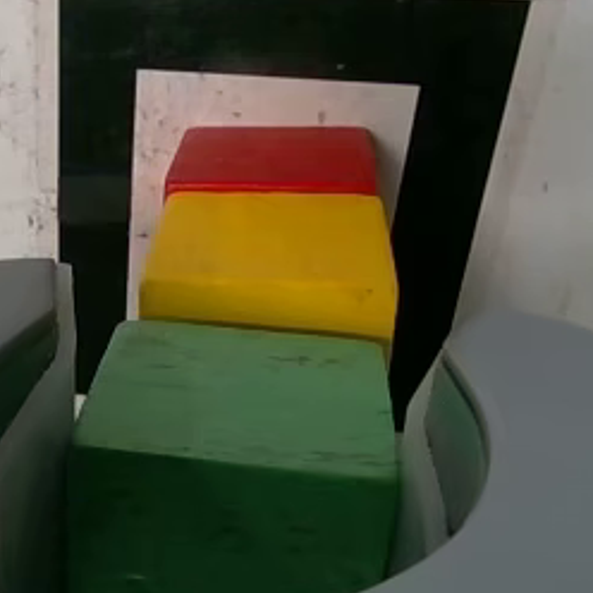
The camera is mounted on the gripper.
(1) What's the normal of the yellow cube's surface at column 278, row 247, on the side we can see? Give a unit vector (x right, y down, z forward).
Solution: x=0.07, y=-0.87, z=-0.48
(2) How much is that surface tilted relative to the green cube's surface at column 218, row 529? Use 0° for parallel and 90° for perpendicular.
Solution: 78 degrees.
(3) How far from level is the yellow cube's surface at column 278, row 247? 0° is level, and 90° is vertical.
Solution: 87 degrees.
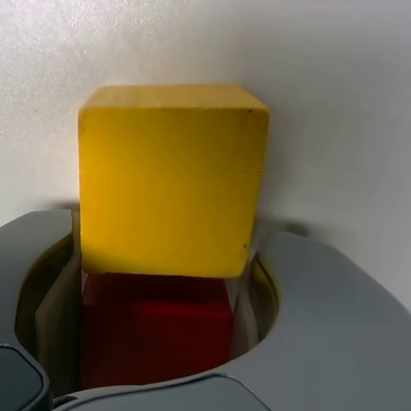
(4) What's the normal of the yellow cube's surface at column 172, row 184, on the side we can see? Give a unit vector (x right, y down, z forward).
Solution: x=0.12, y=0.28, z=-0.95
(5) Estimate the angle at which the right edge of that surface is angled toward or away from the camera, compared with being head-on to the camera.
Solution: Away by 3 degrees.
